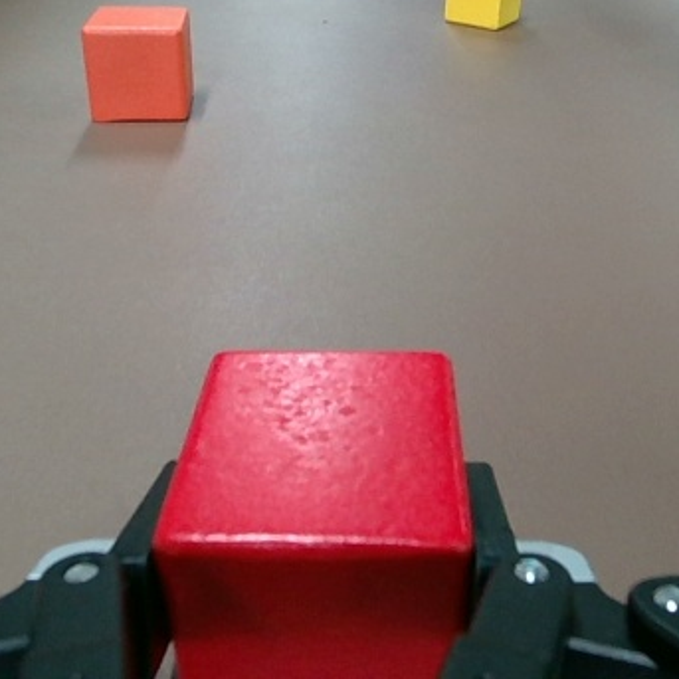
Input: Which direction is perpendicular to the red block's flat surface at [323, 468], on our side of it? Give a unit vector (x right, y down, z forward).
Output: (0.04, -0.77, -0.64)
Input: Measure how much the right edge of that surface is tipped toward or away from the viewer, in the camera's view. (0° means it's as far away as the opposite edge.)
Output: away from the viewer by 2°
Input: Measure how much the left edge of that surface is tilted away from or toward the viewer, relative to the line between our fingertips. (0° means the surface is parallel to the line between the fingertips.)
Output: toward the viewer by 5°
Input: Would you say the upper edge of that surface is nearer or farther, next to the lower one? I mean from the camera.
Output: farther
